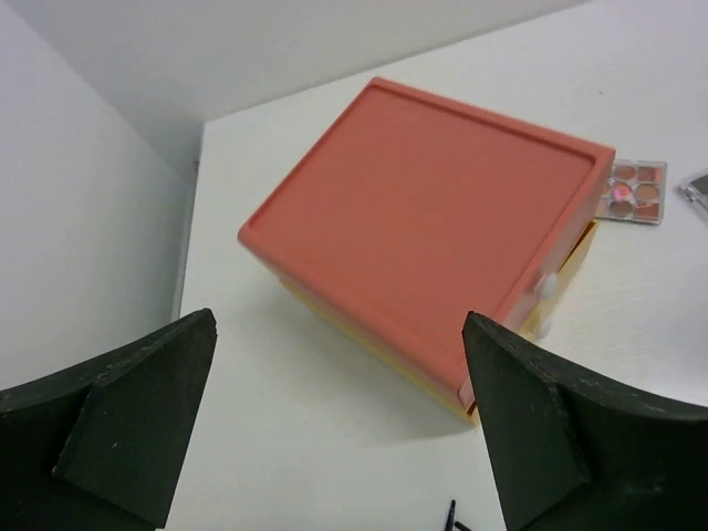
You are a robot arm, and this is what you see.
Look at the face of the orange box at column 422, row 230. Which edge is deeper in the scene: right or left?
The left edge.
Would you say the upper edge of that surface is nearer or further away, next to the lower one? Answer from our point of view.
Further away.
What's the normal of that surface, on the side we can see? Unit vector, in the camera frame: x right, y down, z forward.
[-0.31, -0.44, -0.84]
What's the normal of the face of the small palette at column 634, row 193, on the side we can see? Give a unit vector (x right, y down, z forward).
[-0.28, -0.45, -0.85]
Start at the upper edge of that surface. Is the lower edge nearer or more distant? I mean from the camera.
Nearer.
